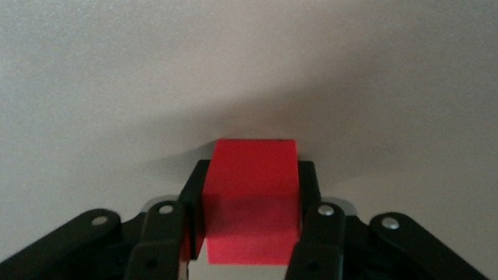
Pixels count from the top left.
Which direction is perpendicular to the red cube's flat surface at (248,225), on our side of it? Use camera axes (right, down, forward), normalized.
x=-0.09, y=0.43, z=-0.90

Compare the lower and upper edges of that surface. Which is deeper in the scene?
lower

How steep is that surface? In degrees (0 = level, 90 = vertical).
7 degrees

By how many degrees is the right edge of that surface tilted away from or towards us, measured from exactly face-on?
towards by 6 degrees

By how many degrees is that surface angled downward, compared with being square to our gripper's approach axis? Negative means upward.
8

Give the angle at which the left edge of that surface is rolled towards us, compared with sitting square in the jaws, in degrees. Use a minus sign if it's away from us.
-1

